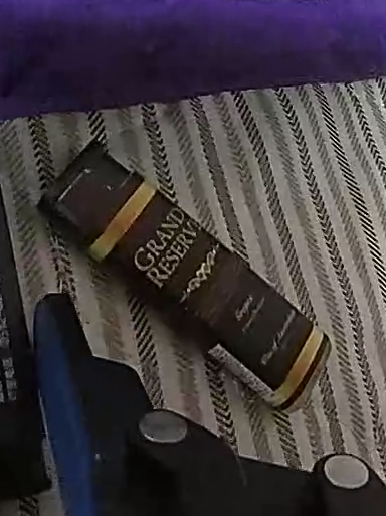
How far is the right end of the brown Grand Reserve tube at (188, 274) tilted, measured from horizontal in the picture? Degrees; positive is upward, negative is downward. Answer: -39
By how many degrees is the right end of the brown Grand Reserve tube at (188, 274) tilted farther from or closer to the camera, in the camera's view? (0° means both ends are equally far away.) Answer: Farther by 11°
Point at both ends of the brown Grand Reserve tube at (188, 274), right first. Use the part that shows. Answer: (316, 378) and (56, 171)
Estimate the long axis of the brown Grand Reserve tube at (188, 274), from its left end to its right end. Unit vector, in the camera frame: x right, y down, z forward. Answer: (0.78, 0.61, 0.16)
